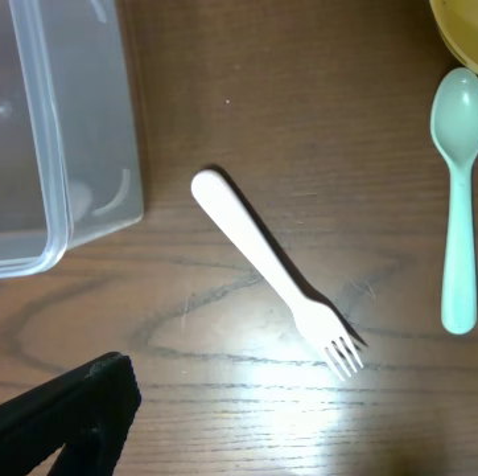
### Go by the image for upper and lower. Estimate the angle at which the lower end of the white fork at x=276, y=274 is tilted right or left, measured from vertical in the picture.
Right by 40 deg

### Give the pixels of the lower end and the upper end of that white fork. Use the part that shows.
x=357, y=371 and x=194, y=175

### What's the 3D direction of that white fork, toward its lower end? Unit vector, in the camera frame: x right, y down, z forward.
(0.63, 0.77, -0.03)

